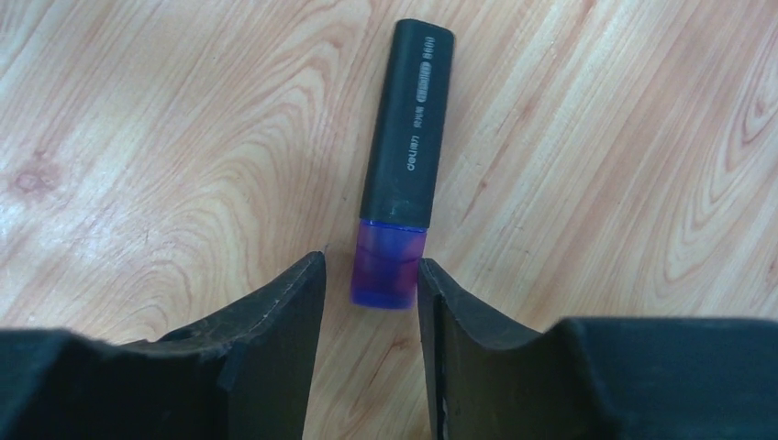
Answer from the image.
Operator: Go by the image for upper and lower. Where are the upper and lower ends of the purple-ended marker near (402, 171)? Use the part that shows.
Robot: (428, 22) and (378, 308)
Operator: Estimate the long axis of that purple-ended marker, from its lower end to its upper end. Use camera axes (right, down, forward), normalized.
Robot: [0.17, -0.98, -0.10]
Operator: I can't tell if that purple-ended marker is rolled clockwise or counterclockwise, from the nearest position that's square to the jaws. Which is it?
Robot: clockwise
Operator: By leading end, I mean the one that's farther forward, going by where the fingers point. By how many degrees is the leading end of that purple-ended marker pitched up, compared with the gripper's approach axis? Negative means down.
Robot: 45
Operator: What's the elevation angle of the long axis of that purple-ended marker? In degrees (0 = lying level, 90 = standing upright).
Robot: 0°
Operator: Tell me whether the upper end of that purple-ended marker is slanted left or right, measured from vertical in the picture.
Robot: right
